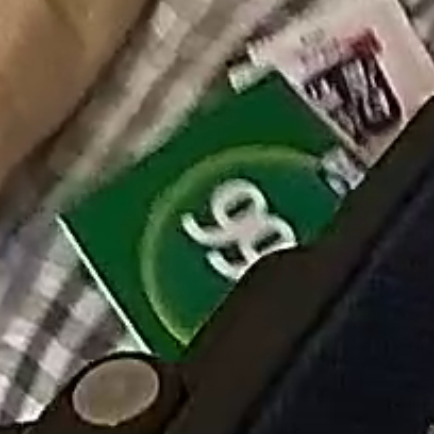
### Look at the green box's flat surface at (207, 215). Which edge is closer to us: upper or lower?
the lower edge

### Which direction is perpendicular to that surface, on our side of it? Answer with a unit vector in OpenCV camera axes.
x=-0.28, y=-0.54, z=-0.79

